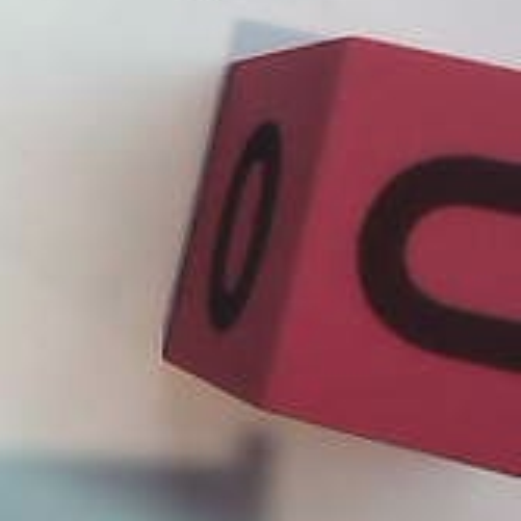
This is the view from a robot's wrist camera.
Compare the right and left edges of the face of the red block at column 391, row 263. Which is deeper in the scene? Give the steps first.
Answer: Normal (right, down, forward): x=0.27, y=0.05, z=-0.96
Result: Right.
